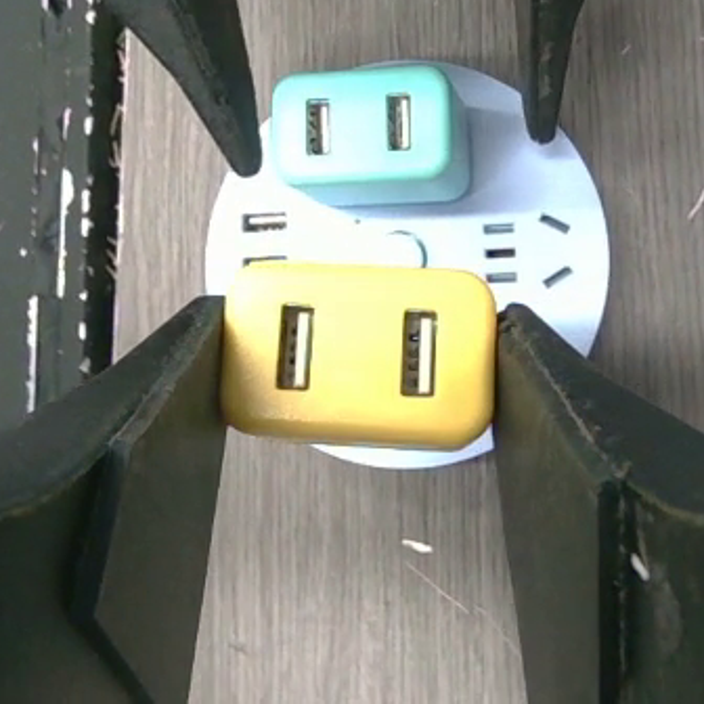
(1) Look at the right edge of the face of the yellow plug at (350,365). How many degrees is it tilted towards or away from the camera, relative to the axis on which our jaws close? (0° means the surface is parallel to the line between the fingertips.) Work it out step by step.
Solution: Normal (right, down, forward): (-0.07, -0.02, -1.00)
Line between the fingertips: (1.00, 0.00, -0.02)
Result: 3° towards.
